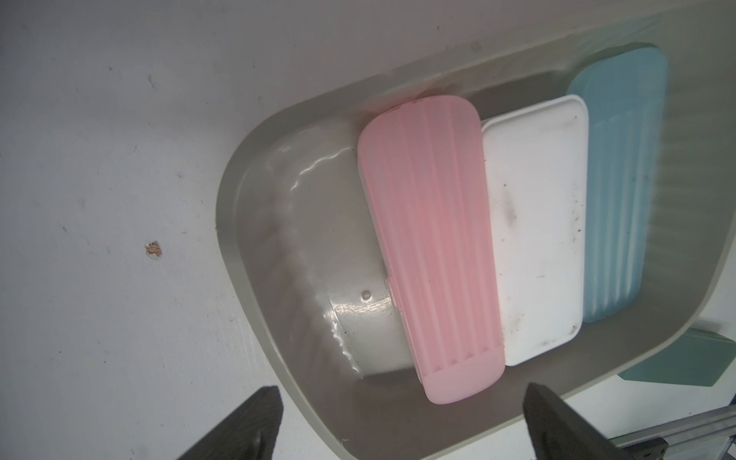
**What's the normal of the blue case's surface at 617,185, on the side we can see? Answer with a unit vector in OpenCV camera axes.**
(0.17, 0.30, -0.94)

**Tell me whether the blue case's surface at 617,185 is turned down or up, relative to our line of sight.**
down

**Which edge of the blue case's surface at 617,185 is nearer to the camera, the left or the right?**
left

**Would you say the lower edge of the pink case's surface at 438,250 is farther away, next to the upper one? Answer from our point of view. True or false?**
true

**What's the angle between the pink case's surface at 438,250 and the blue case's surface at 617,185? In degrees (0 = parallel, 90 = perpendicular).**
1°

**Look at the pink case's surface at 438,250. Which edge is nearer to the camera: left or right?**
left

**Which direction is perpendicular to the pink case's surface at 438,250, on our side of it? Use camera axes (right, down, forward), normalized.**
(0.18, 0.29, -0.94)

